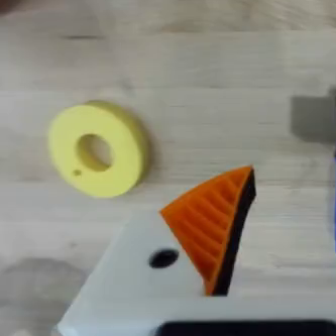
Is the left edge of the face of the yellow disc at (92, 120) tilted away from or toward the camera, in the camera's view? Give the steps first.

Normal (right, down, forward): x=-0.47, y=0.38, z=-0.79
Result: Away from the camera

